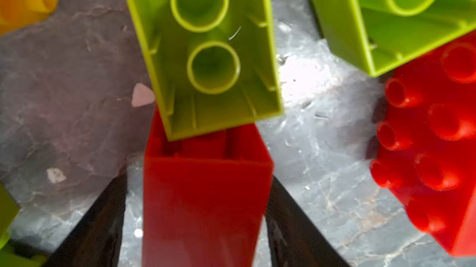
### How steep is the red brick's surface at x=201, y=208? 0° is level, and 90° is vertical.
1 degree

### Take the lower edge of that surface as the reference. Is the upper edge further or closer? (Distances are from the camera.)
closer

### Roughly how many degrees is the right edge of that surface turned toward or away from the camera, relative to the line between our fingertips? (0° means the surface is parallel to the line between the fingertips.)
away from the camera by 1 degree

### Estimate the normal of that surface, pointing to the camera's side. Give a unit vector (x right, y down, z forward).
x=0.18, y=0.57, z=-0.80

